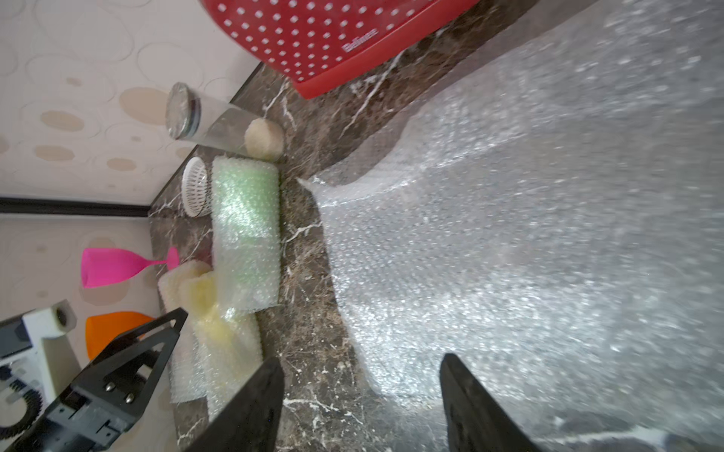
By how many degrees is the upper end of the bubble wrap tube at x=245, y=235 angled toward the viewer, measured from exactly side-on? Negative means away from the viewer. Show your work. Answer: Ends: upper x=244, y=158; lower x=247, y=312
Axis, lower to upper (right, down, forward): (0.01, -1.00, -0.07)
Result: 6
